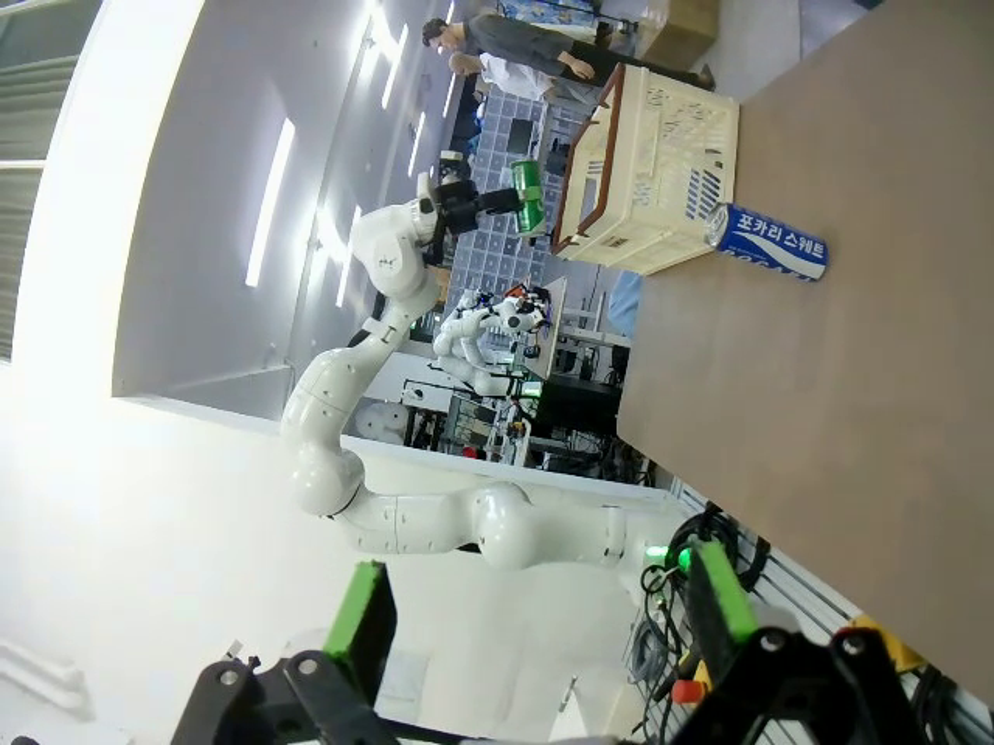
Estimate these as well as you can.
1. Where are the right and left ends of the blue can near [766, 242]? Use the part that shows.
[826, 264] and [706, 221]
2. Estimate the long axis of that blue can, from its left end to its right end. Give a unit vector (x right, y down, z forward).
(0.97, 0.23, 0.04)
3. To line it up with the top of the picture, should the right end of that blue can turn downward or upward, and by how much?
turn it 20° upward
